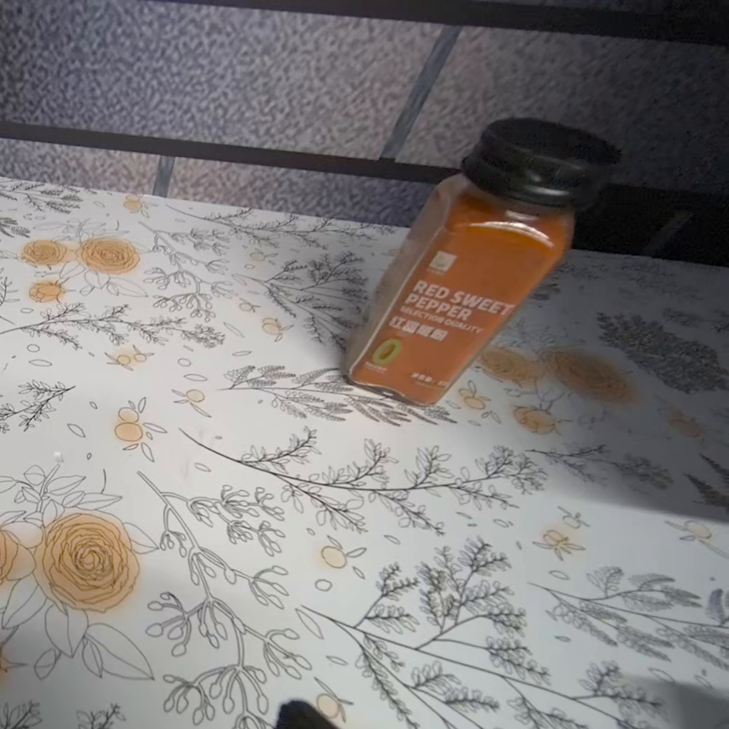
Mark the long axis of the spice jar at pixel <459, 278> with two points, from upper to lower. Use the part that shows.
<572, 128> and <372, 393>
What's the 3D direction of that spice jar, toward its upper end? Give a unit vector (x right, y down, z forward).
[0.45, -0.75, -0.49]
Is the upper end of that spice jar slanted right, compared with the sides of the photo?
yes
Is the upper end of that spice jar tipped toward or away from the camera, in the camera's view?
toward the camera
